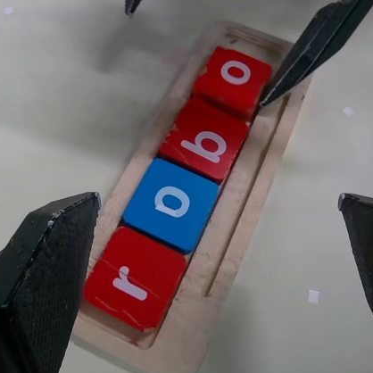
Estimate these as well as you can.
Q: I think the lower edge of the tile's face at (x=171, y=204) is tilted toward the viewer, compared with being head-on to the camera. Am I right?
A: yes
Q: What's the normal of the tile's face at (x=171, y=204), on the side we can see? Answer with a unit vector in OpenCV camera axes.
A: x=0.08, y=-0.37, z=-0.93
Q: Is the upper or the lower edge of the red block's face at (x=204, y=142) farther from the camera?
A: the upper edge
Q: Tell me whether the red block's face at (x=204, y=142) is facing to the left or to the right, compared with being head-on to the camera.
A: to the right
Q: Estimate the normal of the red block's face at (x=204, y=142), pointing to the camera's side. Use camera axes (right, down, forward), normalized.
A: x=0.09, y=-0.36, z=-0.93
